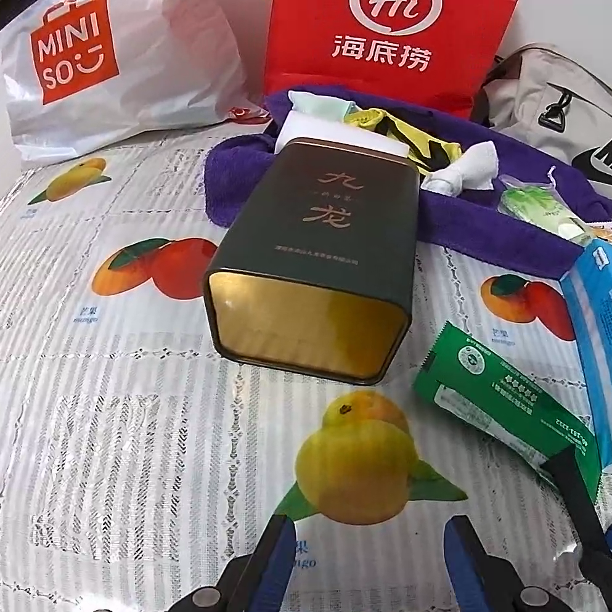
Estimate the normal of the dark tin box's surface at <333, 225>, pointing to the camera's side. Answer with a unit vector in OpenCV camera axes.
x=0.07, y=-0.63, z=-0.77
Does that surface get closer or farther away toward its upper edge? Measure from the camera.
Farther away.
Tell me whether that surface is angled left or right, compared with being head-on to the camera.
Right.
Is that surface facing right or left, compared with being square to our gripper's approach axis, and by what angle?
14 deg right.
